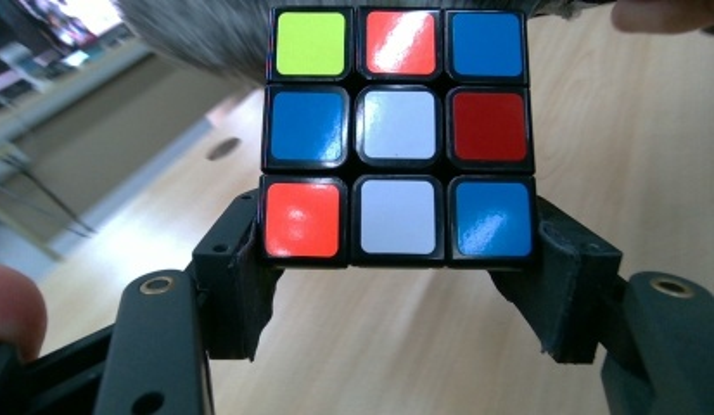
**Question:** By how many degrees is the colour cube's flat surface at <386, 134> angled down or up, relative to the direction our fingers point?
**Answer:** Up by 25 degrees.

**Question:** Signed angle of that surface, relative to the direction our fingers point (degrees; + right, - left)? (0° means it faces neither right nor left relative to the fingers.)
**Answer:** -1

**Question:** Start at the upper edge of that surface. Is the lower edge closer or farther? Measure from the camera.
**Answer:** Closer.

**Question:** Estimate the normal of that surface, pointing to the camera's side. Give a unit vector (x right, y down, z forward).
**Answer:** x=0.01, y=-0.12, z=-0.99

